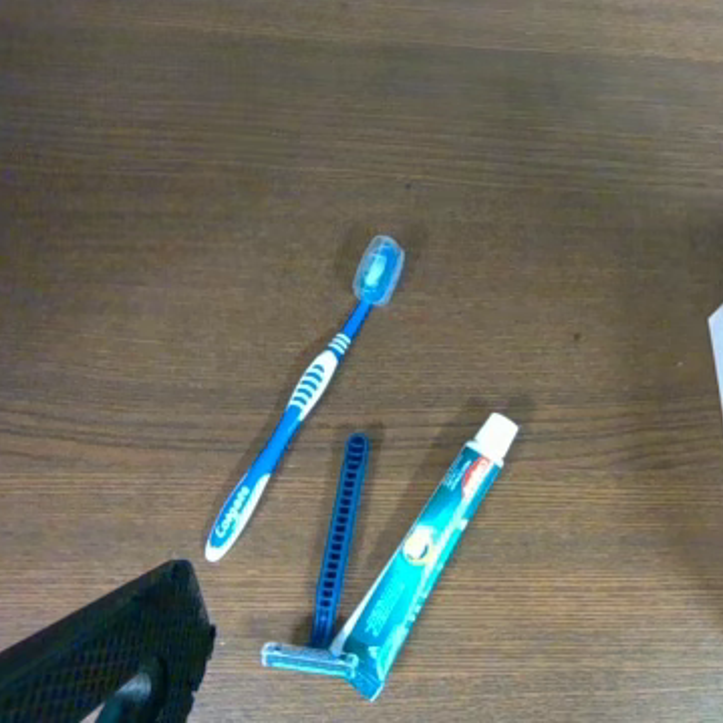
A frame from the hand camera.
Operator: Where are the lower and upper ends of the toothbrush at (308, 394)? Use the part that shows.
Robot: (205, 559) and (401, 244)
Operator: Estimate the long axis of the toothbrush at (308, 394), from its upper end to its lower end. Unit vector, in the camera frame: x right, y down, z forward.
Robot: x=-0.50, y=0.85, z=-0.18
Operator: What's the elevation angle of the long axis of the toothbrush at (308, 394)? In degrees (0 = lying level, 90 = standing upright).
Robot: 1°.
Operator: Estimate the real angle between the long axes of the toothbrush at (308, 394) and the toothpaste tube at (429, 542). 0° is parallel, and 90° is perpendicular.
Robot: 6°.
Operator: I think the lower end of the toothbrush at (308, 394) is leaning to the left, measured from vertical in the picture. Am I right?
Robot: Yes.
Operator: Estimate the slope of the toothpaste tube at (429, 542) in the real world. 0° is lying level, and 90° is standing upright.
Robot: 5°.
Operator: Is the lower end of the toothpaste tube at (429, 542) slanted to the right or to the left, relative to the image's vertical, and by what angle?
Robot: To the left by 31°.
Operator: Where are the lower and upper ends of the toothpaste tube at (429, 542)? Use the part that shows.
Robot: (344, 684) and (504, 416)
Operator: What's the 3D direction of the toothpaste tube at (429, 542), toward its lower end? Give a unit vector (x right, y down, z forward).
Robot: x=-0.54, y=0.84, z=-0.09
